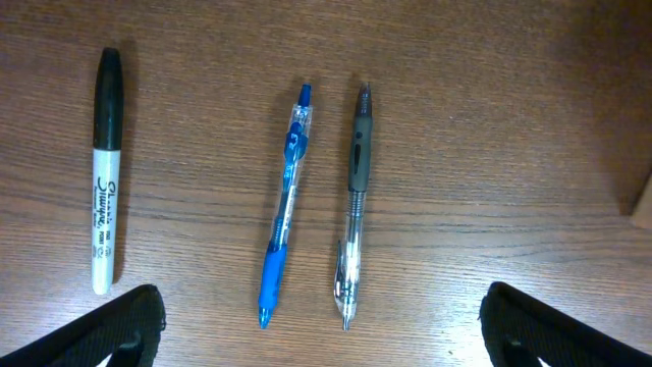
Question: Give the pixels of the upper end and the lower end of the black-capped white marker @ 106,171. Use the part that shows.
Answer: 112,48 and 101,293

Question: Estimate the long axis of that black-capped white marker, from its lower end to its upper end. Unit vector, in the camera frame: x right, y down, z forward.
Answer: [0.18, -0.96, -0.21]

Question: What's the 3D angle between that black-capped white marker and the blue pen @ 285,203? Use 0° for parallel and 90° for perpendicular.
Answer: 1 degree

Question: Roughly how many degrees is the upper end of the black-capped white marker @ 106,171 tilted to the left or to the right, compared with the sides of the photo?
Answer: 2 degrees to the right

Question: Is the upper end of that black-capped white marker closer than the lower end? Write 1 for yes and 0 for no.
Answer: 1

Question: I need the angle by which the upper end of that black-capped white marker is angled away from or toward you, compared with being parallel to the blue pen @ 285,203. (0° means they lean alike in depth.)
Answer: 1 degree away from me

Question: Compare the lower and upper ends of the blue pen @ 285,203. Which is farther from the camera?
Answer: The lower end

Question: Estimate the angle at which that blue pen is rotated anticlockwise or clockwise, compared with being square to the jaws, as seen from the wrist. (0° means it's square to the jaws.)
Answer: 11 degrees clockwise

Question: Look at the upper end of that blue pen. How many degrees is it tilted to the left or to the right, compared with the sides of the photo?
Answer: 11 degrees to the right

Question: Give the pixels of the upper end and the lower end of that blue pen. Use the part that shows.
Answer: 307,84 and 262,328

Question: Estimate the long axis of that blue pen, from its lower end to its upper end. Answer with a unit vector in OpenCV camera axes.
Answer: [0.20, -0.95, -0.22]

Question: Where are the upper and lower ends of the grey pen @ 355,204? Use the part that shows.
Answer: 367,83 and 342,329

